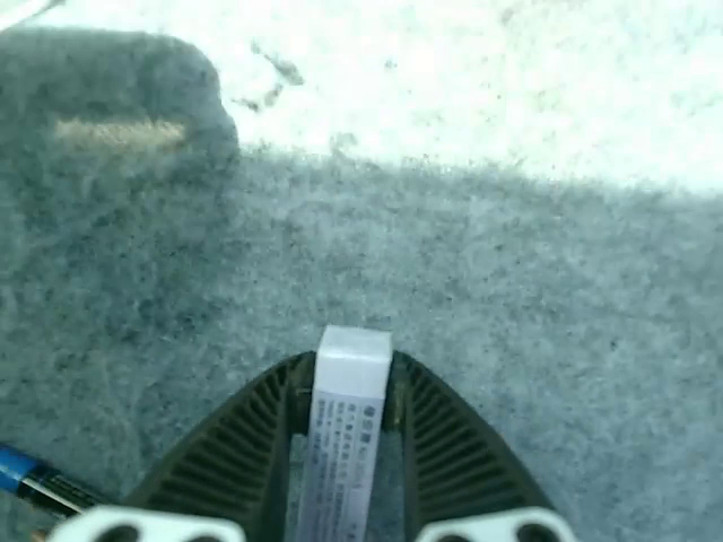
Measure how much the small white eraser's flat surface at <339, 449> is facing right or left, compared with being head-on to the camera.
left by 2°
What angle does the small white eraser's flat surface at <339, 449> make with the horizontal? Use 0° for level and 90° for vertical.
7°
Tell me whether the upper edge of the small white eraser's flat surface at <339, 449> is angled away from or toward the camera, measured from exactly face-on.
toward the camera
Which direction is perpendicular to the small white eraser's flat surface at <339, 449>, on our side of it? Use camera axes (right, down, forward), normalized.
x=0.00, y=0.18, z=-0.98
